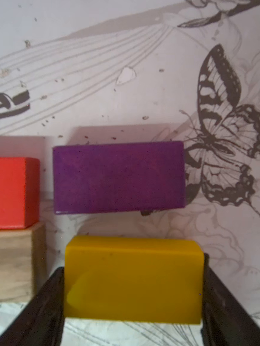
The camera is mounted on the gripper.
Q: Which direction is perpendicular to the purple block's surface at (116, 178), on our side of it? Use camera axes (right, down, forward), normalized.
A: [0.04, 0.00, -1.00]
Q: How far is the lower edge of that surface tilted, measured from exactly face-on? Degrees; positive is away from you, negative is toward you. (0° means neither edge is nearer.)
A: 1
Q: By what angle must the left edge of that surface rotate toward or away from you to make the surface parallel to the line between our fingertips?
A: turn it 3 degrees away from me
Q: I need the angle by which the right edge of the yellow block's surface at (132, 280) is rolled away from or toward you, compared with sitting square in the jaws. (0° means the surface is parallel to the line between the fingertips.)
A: 0 degrees
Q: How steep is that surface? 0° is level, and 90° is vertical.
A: 3 degrees
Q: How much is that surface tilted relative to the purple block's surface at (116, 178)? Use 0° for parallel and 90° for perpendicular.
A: 4 degrees
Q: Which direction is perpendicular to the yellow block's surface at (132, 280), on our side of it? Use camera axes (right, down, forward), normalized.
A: [-0.02, 0.04, -1.00]
